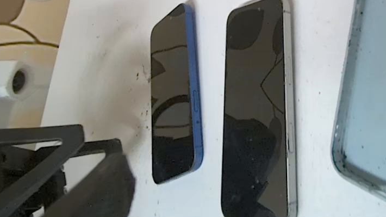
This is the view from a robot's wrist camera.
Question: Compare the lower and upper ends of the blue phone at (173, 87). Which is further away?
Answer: the upper end

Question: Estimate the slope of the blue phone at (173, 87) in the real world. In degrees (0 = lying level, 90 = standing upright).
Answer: 2°

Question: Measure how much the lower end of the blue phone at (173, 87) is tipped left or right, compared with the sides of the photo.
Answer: 1° right

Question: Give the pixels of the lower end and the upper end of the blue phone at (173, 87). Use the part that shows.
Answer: (174, 180) and (172, 3)

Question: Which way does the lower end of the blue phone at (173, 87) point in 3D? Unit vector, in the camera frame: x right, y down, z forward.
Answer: [0.08, 0.98, -0.19]

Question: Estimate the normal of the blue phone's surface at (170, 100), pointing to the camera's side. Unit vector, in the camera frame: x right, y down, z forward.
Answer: [-0.84, -0.03, -0.55]

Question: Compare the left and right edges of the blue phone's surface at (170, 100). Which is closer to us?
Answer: the right edge

